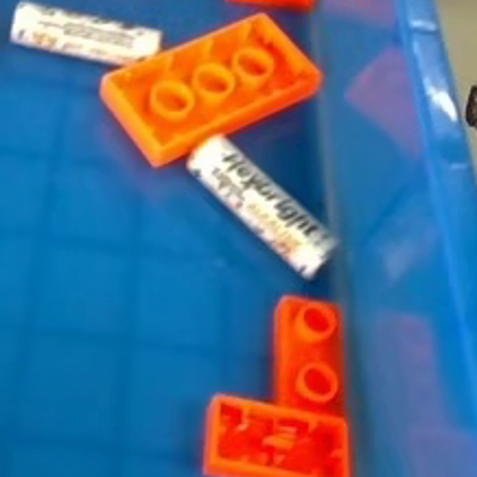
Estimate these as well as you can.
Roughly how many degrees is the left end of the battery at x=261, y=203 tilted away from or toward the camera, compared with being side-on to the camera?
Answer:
away by 13 degrees
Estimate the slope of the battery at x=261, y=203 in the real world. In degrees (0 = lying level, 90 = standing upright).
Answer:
0 degrees
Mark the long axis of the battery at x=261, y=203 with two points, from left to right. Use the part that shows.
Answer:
x=200, y=144 and x=323, y=264
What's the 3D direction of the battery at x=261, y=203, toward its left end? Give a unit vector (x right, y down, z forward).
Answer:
(-0.69, -0.69, 0.22)
